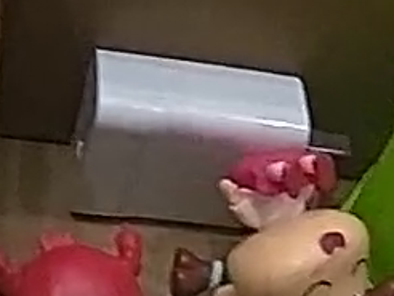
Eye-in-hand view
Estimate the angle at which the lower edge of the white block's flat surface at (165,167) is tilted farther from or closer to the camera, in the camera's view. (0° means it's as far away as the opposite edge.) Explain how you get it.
Normal (right, down, forward): [0.07, 0.73, -0.68]
Result: Farther by 48°
